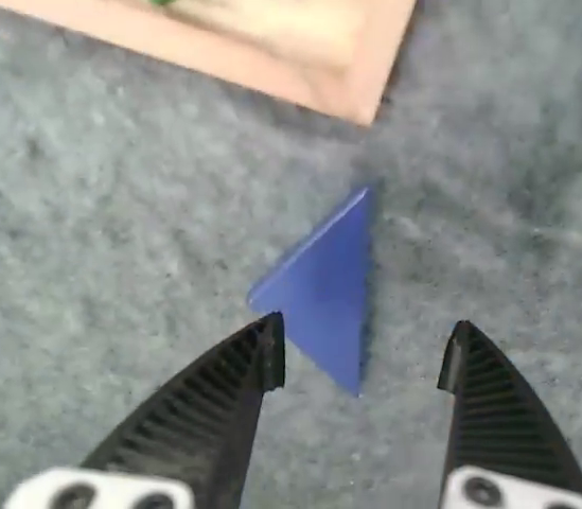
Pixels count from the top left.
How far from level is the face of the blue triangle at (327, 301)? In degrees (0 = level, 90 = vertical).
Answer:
4 degrees.
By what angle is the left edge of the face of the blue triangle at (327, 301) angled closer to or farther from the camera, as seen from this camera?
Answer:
2 degrees farther from the camera.
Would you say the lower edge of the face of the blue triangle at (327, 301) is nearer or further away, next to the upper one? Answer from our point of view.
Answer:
Further away.
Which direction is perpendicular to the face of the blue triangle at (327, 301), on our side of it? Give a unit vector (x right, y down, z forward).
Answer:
[-0.10, 0.38, -0.92]
